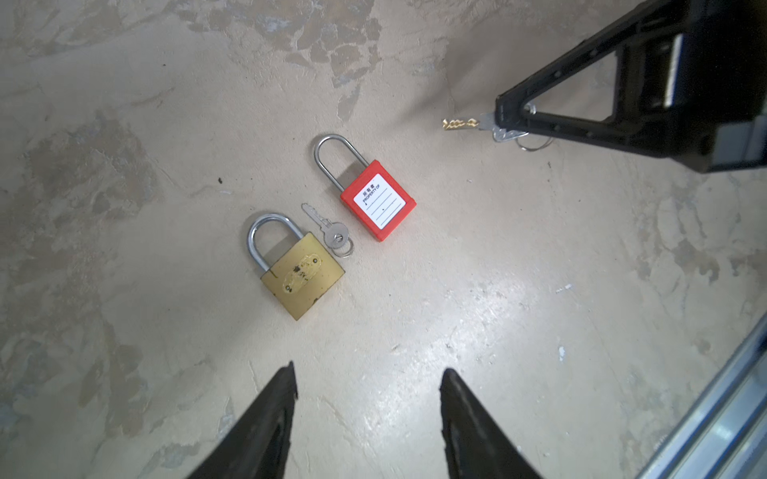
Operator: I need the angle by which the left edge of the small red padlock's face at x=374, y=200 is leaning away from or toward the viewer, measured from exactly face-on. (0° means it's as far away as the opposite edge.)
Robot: Toward by 6°
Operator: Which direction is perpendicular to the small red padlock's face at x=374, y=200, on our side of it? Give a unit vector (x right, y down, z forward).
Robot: (0.13, -0.06, -0.99)
